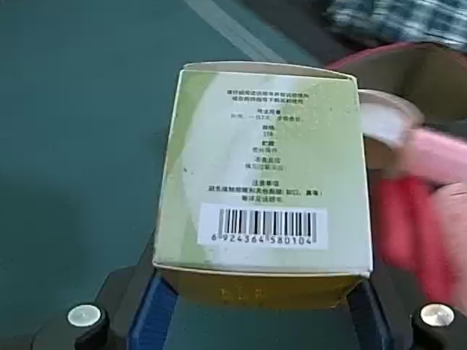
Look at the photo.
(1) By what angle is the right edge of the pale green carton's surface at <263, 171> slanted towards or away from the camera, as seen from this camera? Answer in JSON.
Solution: {"direction": "away", "degrees": 5}
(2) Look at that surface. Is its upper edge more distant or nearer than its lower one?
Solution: more distant
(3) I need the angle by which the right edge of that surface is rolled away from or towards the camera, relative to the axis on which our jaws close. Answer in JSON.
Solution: {"direction": "away", "degrees": 3}
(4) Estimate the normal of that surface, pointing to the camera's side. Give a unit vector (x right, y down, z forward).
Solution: x=0.01, y=-0.41, z=-0.91
